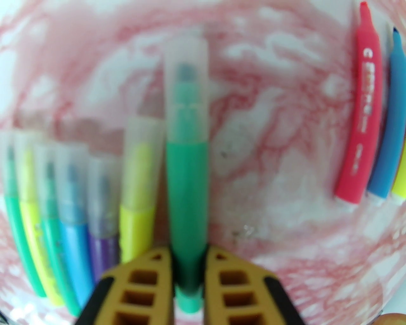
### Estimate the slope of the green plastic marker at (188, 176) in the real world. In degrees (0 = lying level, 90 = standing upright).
0 deg

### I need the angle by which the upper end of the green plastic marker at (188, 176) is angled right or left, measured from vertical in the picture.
1 deg left

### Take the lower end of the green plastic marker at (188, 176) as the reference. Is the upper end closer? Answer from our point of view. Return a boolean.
True

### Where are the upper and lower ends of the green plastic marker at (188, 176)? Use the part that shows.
(185, 36) and (191, 313)

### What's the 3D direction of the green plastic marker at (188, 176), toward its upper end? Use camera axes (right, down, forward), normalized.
x=0.00, y=-0.97, z=-0.24

